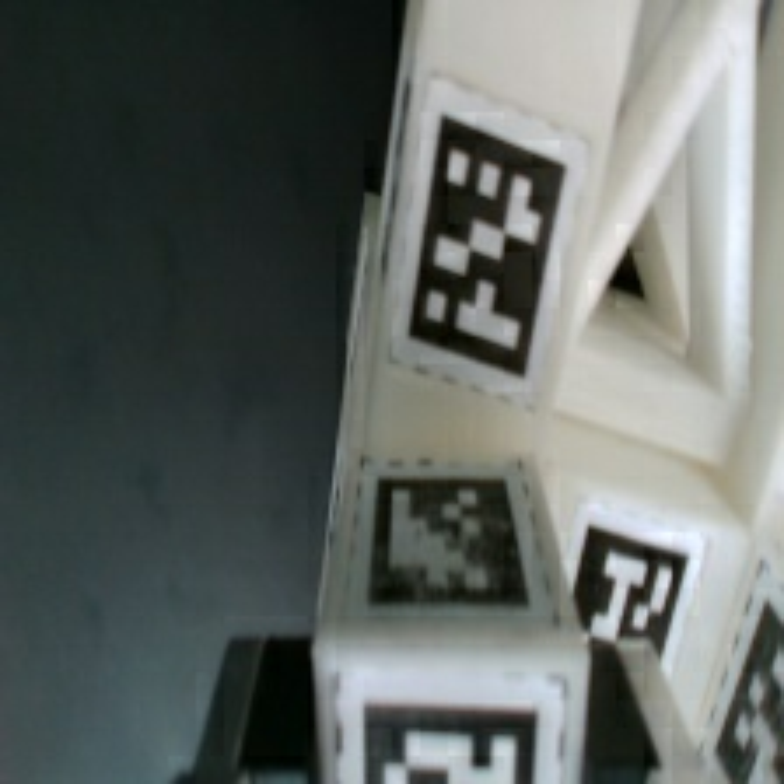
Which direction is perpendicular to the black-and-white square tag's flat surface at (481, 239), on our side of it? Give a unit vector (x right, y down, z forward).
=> [0.04, 0.33, -0.94]
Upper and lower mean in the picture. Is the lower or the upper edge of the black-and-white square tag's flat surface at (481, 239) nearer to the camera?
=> the upper edge
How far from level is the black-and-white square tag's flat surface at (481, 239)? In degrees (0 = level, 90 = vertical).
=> 2 deg
